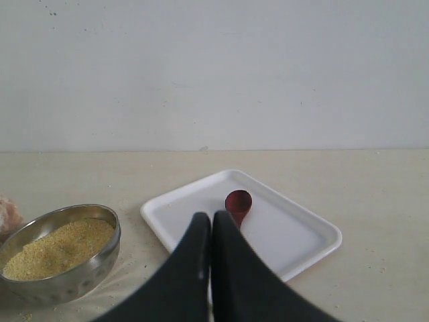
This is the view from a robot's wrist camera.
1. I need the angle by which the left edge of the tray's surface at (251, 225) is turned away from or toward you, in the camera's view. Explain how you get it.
Normal (right, down, forward): x=-0.11, y=-0.89, z=-0.44
Result: 5 degrees away.
